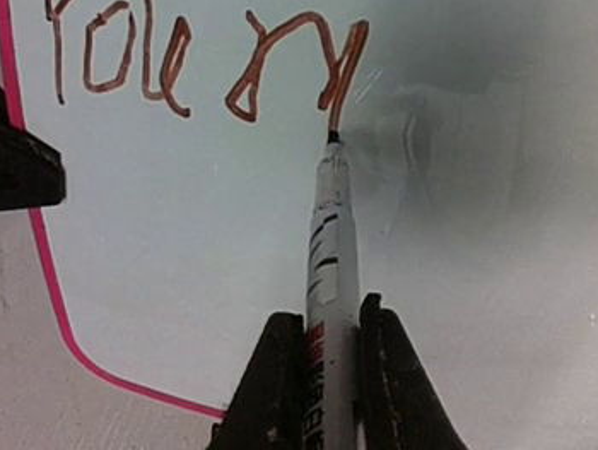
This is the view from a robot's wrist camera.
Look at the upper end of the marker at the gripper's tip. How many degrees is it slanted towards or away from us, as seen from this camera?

61° away from us.

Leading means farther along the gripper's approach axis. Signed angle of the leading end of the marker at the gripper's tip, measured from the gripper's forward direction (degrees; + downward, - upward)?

16

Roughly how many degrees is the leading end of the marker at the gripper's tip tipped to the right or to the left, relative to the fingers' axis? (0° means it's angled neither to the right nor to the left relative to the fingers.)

0°.

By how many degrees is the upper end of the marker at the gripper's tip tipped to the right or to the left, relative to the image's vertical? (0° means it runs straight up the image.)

0°.

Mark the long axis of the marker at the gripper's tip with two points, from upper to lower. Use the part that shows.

332,132 and 333,449

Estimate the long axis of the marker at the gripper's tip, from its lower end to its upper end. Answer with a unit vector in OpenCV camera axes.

(0.05, -0.47, 0.88)

